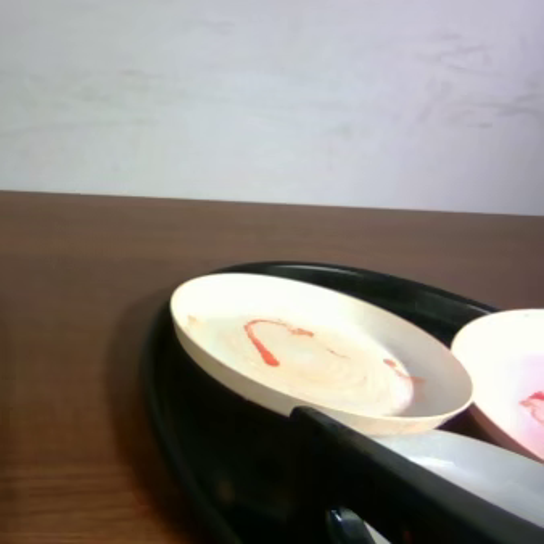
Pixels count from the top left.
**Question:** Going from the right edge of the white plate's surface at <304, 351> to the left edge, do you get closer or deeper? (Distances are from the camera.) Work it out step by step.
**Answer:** Normal (right, down, forward): [0.29, -0.88, -0.38]
Result: closer

